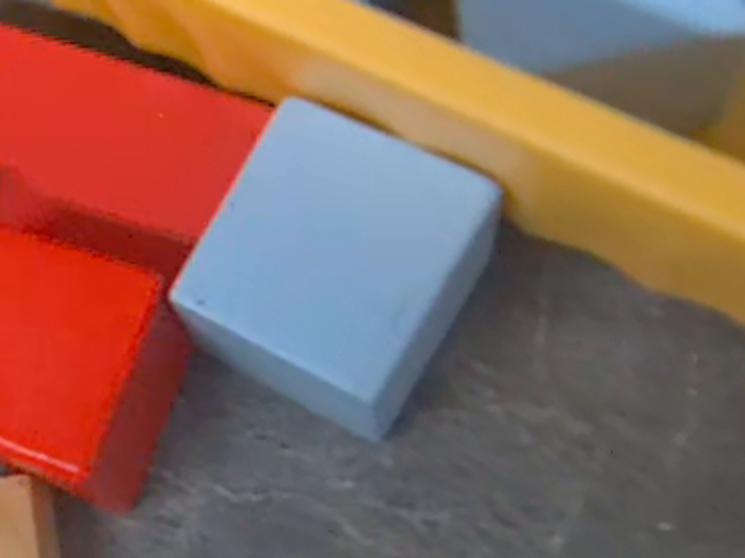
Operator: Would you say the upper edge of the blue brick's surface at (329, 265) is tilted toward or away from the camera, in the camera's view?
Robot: away
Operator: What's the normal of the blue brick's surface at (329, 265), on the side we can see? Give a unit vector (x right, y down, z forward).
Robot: [-0.05, -0.28, -0.96]
